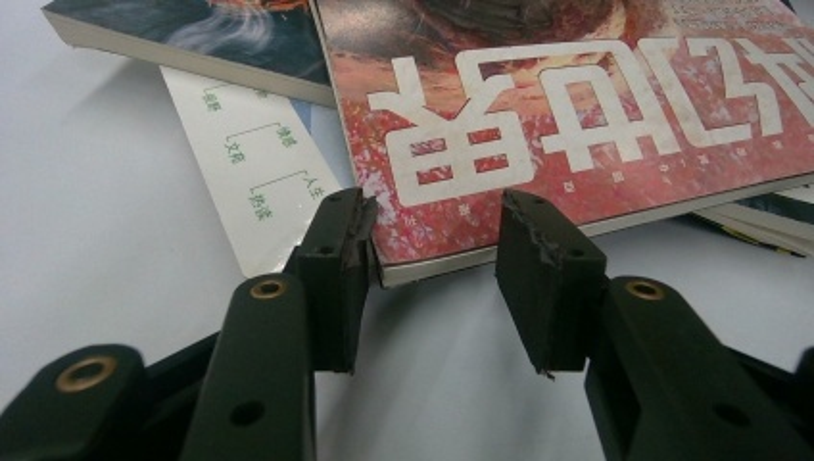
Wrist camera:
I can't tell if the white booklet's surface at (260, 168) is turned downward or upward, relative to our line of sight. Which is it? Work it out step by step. Normal (right, down, forward): (0.09, -0.52, -0.85)
Result: upward
